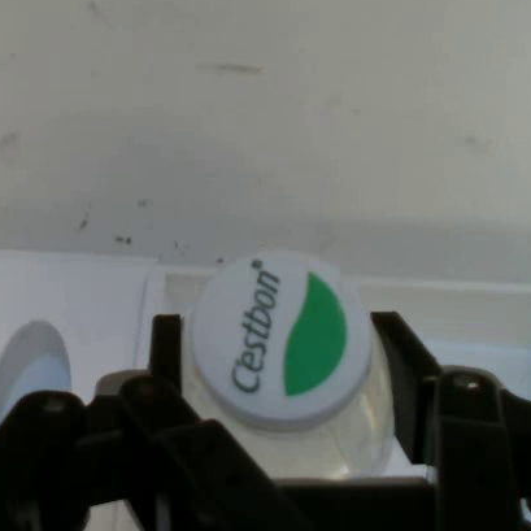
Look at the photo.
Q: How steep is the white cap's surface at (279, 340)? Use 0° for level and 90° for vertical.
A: 10°.
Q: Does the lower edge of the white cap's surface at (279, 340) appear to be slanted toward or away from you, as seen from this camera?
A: Toward.
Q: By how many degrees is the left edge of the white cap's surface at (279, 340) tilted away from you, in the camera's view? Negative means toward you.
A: 1
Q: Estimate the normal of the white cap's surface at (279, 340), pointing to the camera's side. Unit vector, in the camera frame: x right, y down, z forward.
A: (-0.03, -0.51, -0.86)
